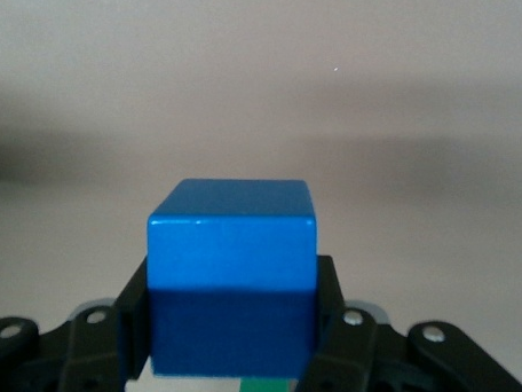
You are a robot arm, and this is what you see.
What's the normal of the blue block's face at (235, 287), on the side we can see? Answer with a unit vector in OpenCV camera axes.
x=-0.04, y=0.17, z=-0.98
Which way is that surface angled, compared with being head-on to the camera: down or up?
Down.
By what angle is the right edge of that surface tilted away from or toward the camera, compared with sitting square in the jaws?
Toward the camera by 2 degrees.
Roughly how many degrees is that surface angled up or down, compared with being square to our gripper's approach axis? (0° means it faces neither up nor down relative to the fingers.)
Up by 7 degrees.
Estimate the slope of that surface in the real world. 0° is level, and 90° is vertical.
13 degrees.
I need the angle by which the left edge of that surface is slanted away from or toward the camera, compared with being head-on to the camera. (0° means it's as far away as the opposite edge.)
Away from the camera by 6 degrees.
